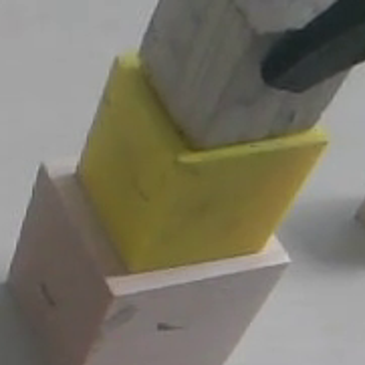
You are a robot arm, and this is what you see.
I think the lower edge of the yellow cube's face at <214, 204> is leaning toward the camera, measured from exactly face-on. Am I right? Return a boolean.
False

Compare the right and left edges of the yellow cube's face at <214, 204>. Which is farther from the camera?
Right.

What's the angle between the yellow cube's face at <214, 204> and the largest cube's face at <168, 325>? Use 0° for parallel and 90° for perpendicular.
3 degrees.

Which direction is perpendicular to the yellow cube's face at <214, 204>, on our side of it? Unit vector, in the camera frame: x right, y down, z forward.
x=0.41, y=0.68, z=-0.61

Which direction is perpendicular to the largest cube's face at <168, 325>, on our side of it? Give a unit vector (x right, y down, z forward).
x=0.44, y=0.69, z=-0.57

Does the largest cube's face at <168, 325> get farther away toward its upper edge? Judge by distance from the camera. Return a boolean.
False

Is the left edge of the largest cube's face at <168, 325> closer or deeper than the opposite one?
Closer.

